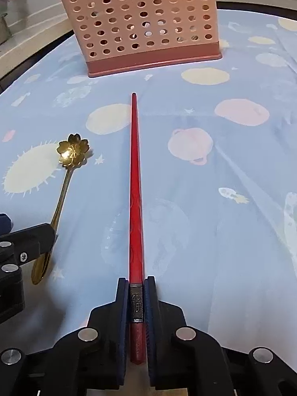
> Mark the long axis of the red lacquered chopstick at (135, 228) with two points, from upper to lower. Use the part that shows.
(133, 93) and (137, 364)
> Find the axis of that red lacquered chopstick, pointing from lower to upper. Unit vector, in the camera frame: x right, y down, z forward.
(-0.04, -0.76, 0.65)
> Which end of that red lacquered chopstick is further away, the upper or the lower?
the upper end
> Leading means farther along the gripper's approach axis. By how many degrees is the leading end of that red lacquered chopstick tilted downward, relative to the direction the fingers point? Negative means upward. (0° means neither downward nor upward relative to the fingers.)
-41
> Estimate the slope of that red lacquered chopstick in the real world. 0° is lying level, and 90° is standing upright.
2 degrees
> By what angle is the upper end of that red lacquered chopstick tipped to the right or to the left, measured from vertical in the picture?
1 degree to the left
